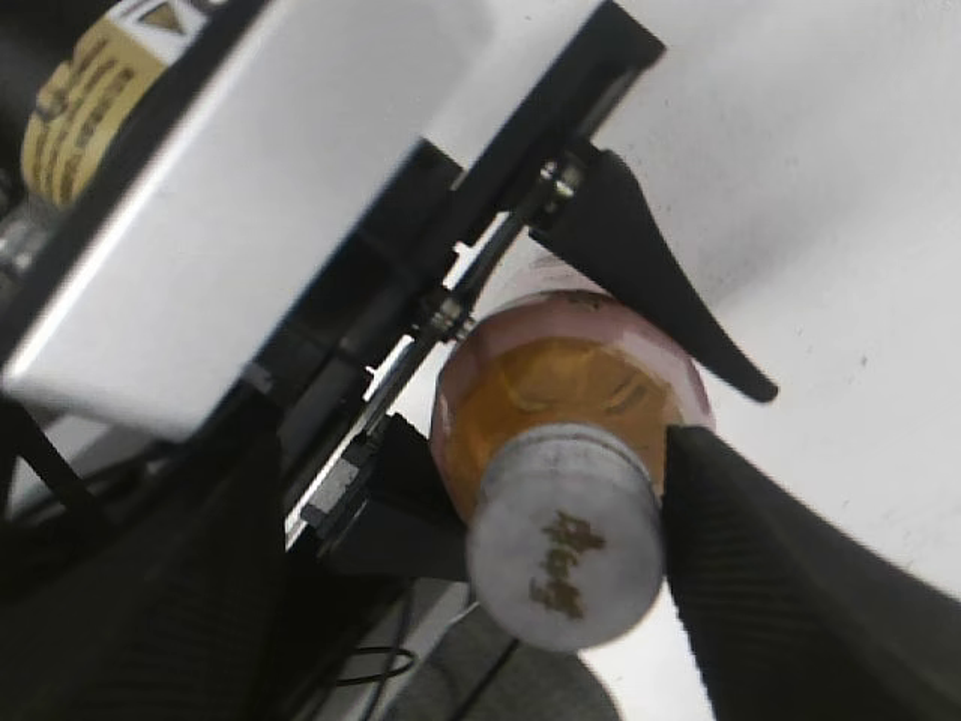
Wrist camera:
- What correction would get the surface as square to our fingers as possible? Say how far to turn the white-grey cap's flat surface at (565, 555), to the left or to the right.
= Turn it 10° to the right
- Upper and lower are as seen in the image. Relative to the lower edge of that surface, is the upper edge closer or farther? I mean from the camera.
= Closer
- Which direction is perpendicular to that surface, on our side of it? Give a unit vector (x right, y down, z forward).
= (-0.13, 0.13, -0.98)
